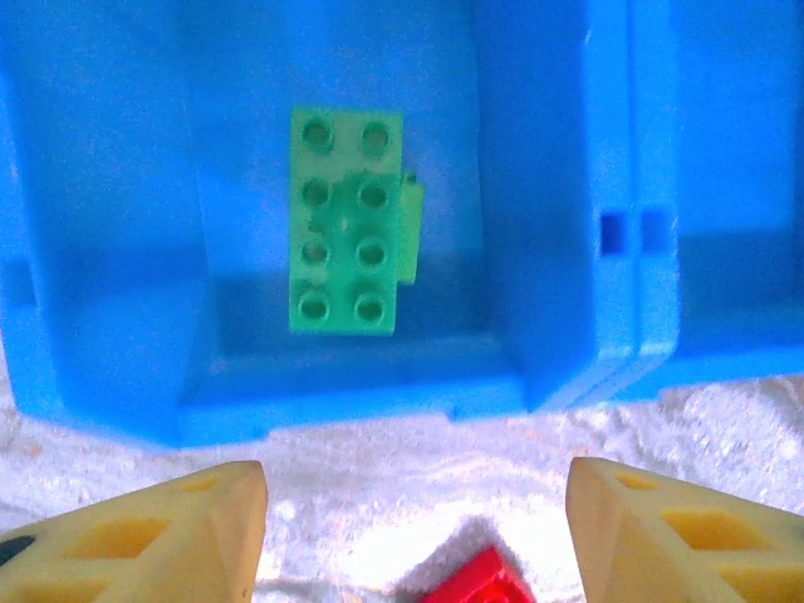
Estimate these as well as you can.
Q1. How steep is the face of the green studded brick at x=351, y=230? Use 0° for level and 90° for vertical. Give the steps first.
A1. Normal (right, down, forward): (0.08, 0.14, -0.99)
Up: (0.06, 0.15, -0.99)
Result: 1 degree

